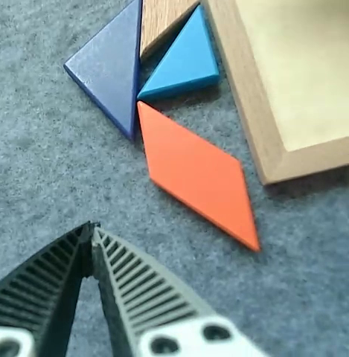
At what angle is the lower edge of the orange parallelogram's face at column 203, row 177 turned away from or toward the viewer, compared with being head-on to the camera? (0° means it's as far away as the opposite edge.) toward by 8°
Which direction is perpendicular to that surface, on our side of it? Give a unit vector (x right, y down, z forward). (-0.06, -0.13, -0.99)
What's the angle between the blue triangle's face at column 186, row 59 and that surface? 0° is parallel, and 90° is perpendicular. 3°
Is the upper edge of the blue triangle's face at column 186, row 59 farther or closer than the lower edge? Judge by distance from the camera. farther
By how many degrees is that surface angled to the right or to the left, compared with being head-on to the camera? left by 2°
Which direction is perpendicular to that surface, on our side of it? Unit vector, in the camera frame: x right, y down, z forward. (-0.05, -0.19, -0.98)
